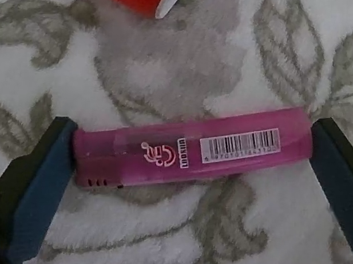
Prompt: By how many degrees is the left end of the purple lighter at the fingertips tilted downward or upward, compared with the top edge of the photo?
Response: 8° downward

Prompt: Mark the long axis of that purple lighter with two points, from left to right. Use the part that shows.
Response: (74, 162) and (311, 131)

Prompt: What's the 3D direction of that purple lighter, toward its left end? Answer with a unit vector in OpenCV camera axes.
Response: x=-0.99, y=0.13, z=0.02

